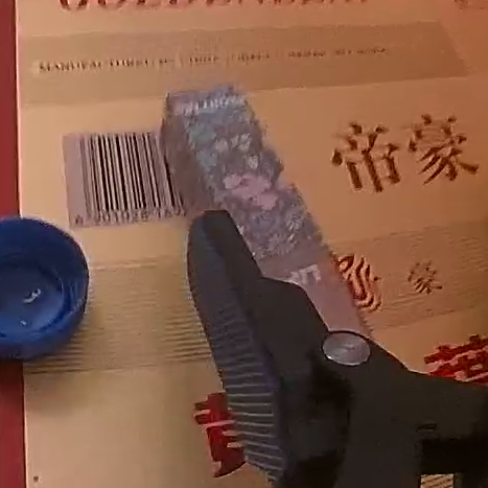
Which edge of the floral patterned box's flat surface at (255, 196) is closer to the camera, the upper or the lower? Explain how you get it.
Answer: Normal (right, down, forward): [0.20, -0.52, -0.83]
Result: lower
